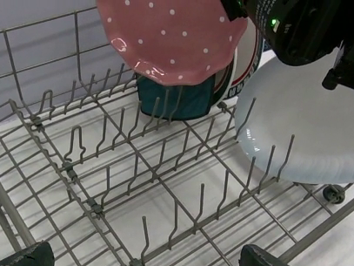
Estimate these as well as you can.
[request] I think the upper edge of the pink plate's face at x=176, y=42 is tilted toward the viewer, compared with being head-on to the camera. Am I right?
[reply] yes
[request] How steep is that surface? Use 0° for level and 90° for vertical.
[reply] 82°
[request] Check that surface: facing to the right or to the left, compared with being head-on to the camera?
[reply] left
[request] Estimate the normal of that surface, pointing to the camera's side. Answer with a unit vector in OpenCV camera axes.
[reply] (-0.33, 0.55, -0.77)
